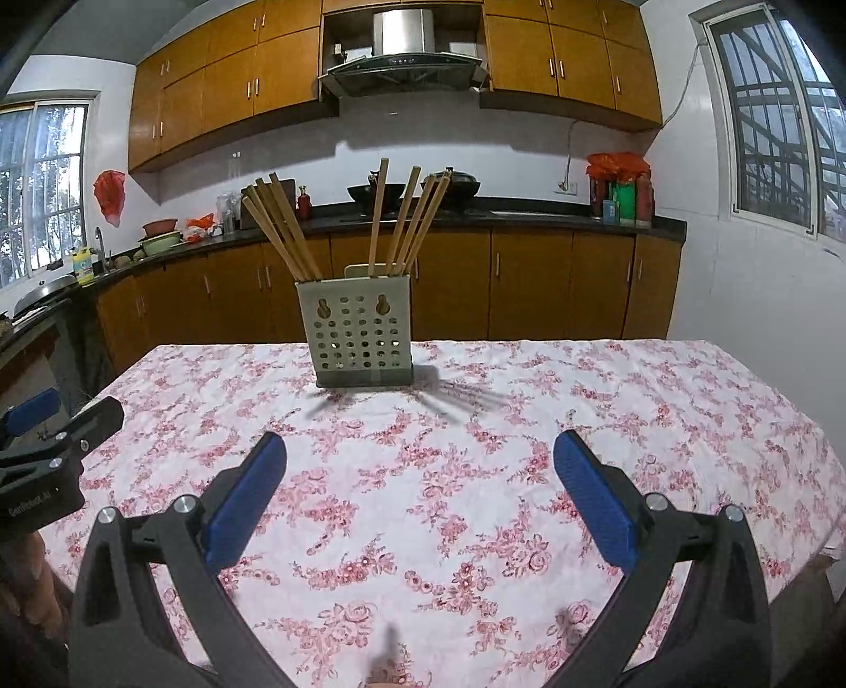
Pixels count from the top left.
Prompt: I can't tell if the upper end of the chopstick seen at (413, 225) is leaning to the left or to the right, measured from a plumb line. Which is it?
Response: Right

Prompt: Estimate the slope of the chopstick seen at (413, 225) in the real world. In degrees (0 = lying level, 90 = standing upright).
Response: 63 degrees

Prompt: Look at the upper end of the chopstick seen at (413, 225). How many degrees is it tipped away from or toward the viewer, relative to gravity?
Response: 18 degrees toward

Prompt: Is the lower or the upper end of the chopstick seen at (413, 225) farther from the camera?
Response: Lower

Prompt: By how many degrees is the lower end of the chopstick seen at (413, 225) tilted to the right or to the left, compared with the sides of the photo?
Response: 21 degrees left

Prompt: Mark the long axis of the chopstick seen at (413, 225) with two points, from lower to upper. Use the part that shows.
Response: (394, 276) and (433, 175)

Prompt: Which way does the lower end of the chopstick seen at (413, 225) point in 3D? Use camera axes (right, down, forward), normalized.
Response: x=-0.34, y=0.70, z=0.63

